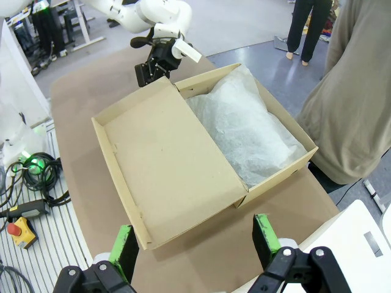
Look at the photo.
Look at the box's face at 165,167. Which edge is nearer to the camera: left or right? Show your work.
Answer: Normal (right, down, forward): [-0.18, -0.42, -0.89]
Result: Right
